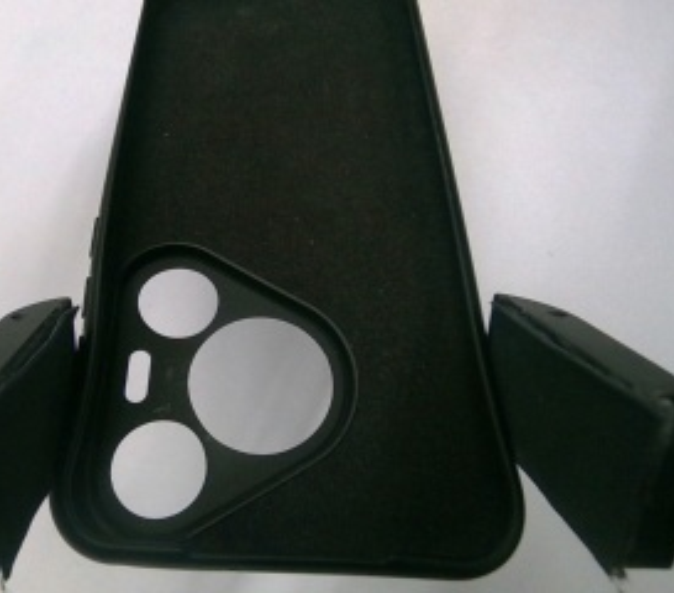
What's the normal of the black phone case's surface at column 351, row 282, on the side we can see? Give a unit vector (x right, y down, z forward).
[0.08, -0.47, -0.88]
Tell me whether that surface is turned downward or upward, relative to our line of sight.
upward
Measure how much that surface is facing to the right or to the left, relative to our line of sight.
to the right by 6°
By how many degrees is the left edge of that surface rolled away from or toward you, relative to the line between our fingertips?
away from me by 6°
